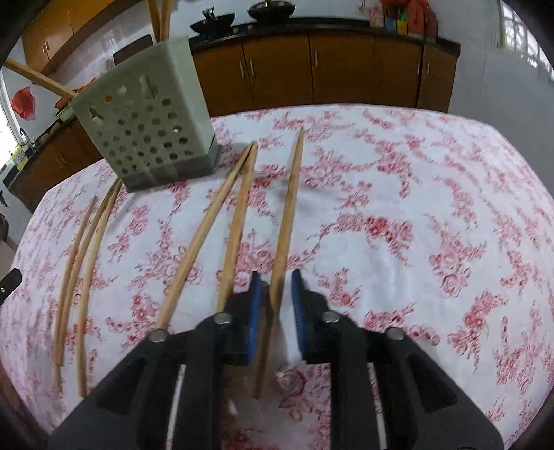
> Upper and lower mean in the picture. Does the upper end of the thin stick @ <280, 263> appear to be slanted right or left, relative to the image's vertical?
right
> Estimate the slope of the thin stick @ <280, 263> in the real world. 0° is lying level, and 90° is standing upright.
0 degrees
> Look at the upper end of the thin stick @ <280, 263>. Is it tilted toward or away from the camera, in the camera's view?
away from the camera
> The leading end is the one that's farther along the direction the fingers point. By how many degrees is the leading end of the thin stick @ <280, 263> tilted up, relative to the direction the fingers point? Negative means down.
39
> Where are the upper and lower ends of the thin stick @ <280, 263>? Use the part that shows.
<301, 126> and <256, 398>
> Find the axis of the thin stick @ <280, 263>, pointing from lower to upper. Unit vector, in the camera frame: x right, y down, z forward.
[0.15, -0.80, 0.58]
